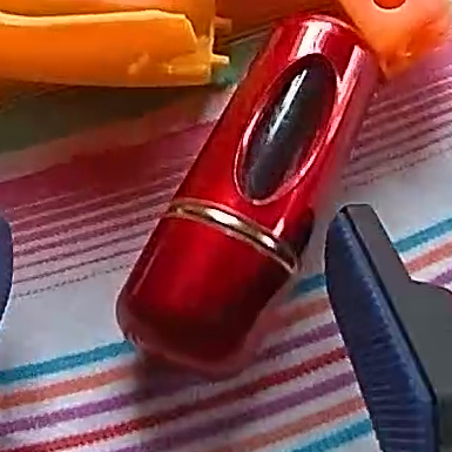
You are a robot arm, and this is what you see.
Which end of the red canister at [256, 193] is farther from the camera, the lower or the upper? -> upper
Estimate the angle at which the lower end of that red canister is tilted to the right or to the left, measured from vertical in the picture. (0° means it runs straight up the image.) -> 27° left
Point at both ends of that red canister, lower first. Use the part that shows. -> [165, 362] and [341, 20]
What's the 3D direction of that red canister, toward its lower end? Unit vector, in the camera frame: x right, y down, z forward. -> [-0.44, 0.85, -0.29]
